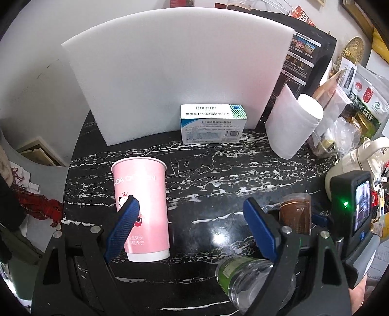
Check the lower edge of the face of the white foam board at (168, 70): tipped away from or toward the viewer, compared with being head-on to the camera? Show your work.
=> Normal (right, down, forward): x=0.10, y=0.87, z=-0.49
Result: Away from the viewer.
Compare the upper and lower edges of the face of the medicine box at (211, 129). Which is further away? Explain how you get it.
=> Normal (right, down, forward): x=0.05, y=0.83, z=-0.55
Result: The lower edge.
